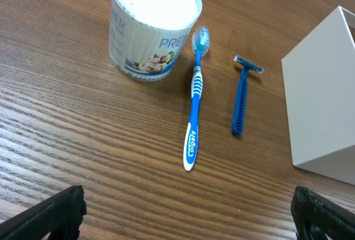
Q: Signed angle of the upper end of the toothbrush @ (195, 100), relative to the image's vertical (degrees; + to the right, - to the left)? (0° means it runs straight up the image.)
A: 5
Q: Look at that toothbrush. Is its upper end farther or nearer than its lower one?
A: farther
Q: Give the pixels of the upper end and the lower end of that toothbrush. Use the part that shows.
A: (202, 26) and (188, 171)
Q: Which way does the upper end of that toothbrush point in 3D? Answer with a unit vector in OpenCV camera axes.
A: x=0.12, y=-0.87, z=0.48
